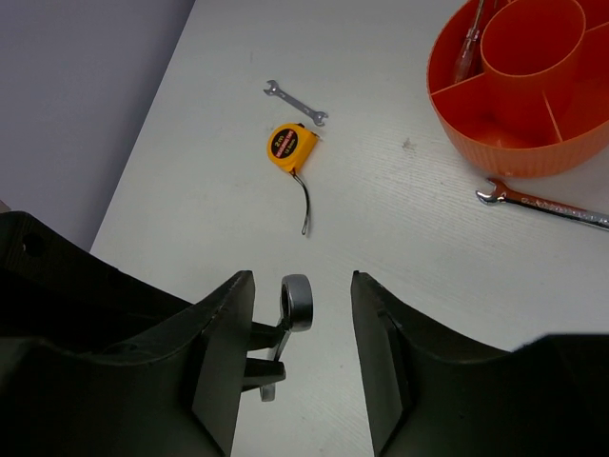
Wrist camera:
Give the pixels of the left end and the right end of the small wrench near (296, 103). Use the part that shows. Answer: (266, 84) and (325, 122)
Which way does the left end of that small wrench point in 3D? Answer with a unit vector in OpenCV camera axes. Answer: [-0.63, -0.57, 0.52]
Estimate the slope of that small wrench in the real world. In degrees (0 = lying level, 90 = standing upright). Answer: 1 degree.
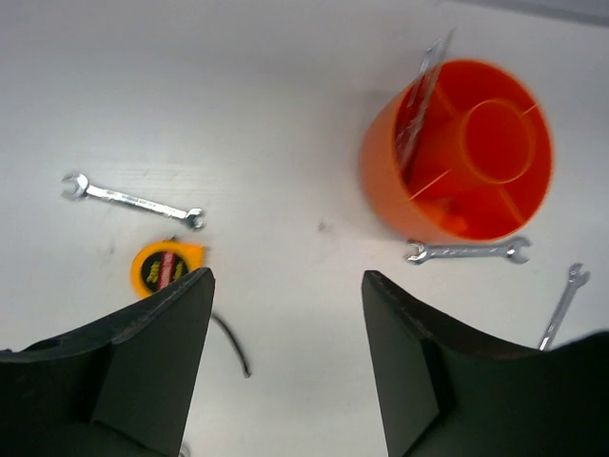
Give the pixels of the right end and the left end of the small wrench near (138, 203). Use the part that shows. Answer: (205, 222) and (61, 182)
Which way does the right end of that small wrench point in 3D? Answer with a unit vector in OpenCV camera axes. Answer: [0.94, 0.27, 0.19]
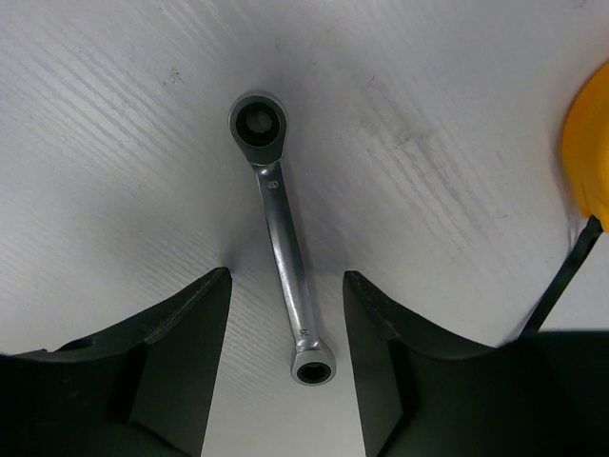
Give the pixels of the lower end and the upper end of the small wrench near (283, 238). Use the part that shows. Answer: (316, 385) and (250, 92)
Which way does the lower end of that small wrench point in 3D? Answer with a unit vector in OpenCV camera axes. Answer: [0.16, 0.85, 0.50]
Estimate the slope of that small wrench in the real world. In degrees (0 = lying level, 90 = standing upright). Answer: 0 degrees.
